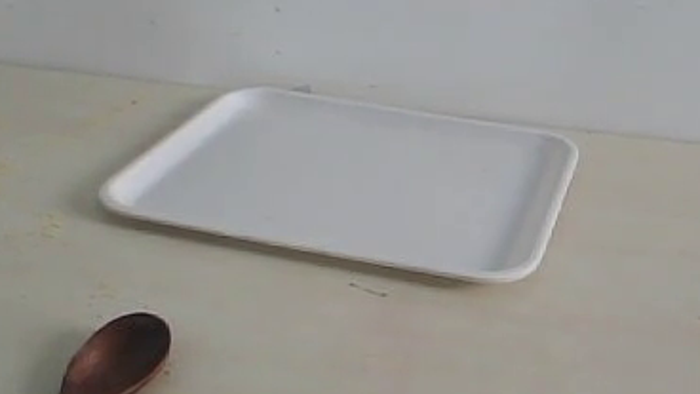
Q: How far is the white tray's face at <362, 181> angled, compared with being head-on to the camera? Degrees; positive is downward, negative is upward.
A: -62
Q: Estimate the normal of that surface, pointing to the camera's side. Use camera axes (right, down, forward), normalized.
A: (-0.02, -0.88, -0.48)
